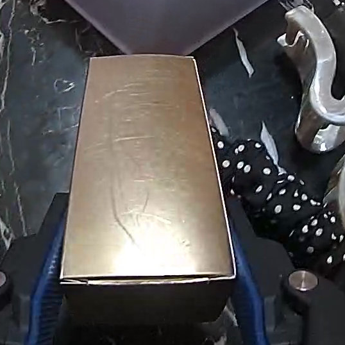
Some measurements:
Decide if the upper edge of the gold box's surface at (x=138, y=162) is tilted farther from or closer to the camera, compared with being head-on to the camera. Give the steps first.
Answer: Normal (right, down, forward): [0.12, -0.42, -0.90]
Result: farther from the camera
